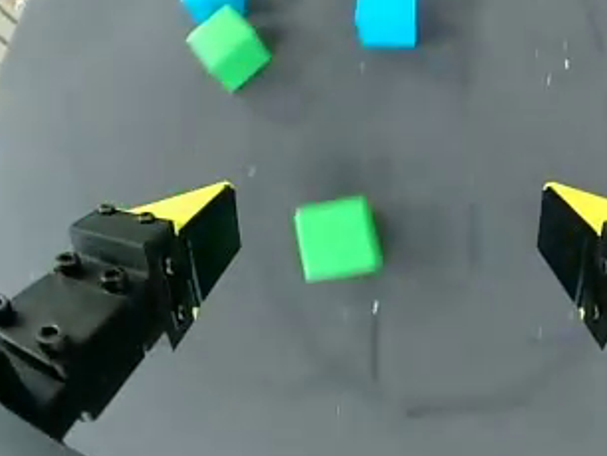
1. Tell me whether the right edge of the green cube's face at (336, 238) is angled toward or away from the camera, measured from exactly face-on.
Toward.
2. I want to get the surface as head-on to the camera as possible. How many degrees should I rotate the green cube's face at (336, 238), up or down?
Turn it 3 deg down.
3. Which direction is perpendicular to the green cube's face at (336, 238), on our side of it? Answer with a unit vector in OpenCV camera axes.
x=-0.25, y=-0.07, z=-0.97
